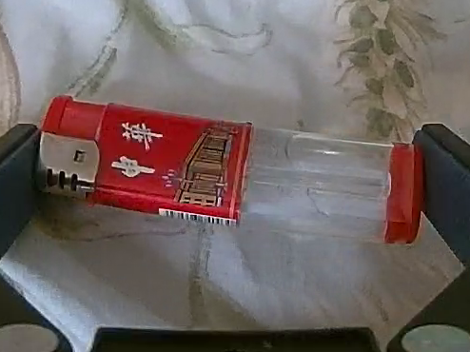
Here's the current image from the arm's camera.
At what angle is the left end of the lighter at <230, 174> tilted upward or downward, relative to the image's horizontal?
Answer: Upward by 7°
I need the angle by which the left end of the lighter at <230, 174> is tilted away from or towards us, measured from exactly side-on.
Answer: Away from us by 5°
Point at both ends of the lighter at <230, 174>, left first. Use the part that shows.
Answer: <38, 145> and <423, 192>
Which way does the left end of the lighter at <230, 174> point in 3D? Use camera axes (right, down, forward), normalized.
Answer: x=-0.99, y=-0.12, z=0.07
